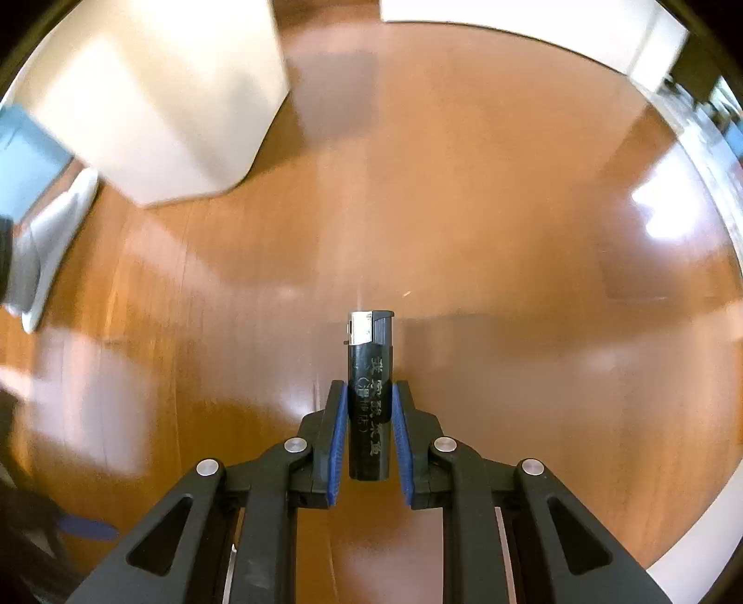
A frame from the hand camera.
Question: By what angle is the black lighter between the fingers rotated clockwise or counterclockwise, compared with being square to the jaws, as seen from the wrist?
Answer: 0°.

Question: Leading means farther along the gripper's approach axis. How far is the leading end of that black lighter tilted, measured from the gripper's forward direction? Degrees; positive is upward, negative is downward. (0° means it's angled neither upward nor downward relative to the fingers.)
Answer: 74

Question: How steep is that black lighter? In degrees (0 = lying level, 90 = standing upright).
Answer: 13°.

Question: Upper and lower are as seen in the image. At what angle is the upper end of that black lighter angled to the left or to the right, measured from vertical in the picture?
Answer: 1° right.

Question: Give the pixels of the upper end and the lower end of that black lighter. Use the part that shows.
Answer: <371, 311> and <369, 480>

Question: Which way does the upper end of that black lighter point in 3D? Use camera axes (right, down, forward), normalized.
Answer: (0.01, -1.00, 0.07)

